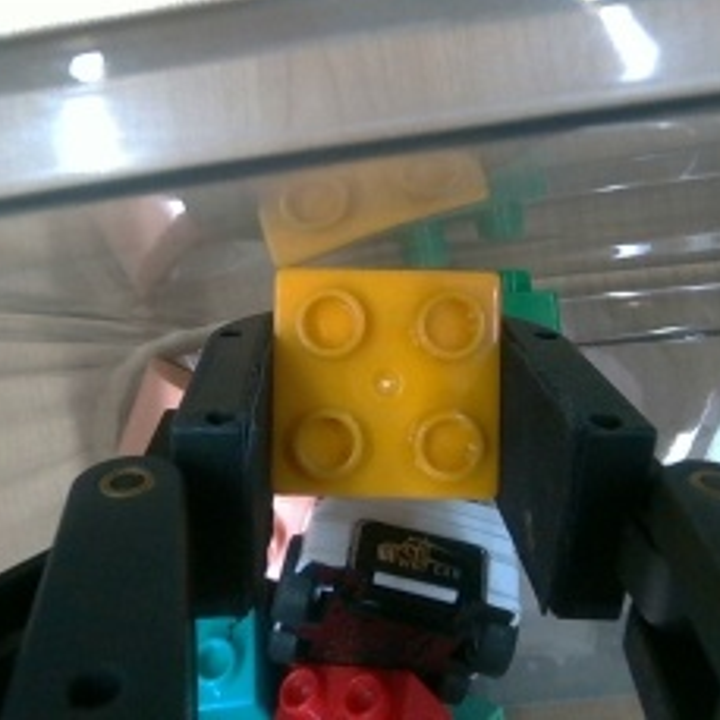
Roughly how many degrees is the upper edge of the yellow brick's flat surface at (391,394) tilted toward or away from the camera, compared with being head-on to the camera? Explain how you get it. Normal (right, down, forward): x=0.01, y=0.02, z=-1.00
Result: 4° toward.
